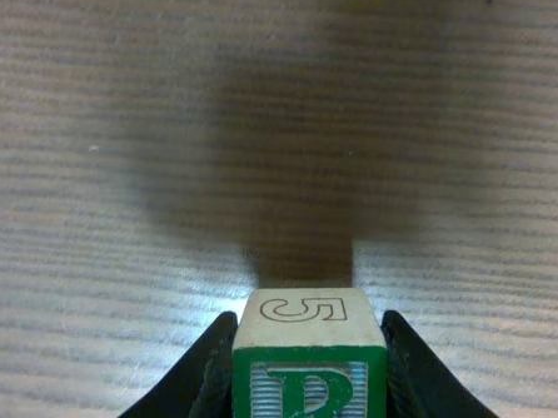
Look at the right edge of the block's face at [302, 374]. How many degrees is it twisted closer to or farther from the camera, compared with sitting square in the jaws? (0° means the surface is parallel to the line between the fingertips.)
1° farther from the camera
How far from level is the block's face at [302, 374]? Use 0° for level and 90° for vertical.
3°
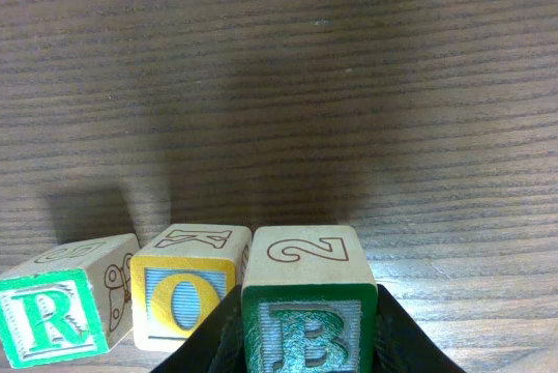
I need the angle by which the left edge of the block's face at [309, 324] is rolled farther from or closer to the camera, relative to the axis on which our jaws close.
2° closer to the camera
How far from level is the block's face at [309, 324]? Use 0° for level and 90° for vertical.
4°
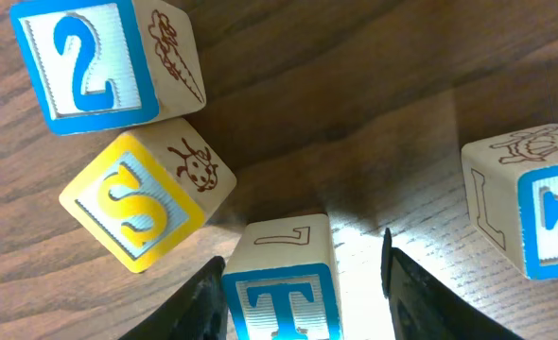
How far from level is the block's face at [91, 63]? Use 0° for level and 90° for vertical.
1°
